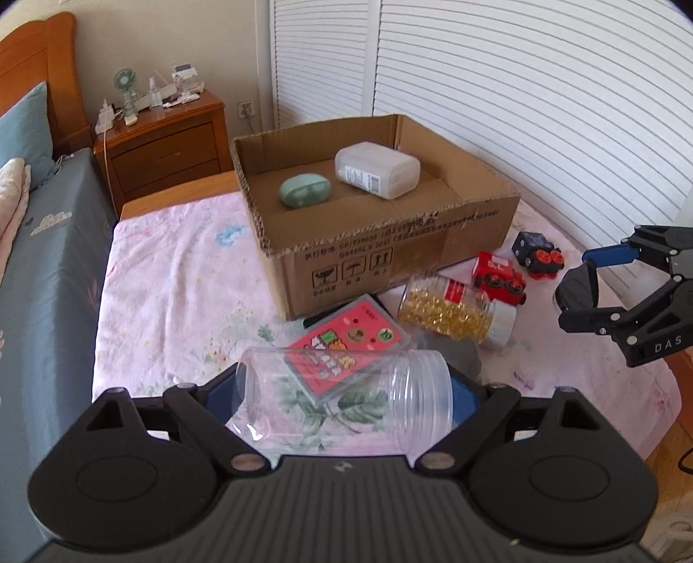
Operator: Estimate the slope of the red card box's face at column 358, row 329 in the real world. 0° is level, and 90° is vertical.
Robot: 2 degrees
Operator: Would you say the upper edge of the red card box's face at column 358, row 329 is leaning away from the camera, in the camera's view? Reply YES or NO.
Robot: YES
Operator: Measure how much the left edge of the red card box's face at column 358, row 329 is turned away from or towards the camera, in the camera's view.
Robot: towards the camera by 3 degrees
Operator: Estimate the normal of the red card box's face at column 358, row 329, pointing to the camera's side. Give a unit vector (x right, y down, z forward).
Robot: x=0.01, y=-0.66, z=-0.75
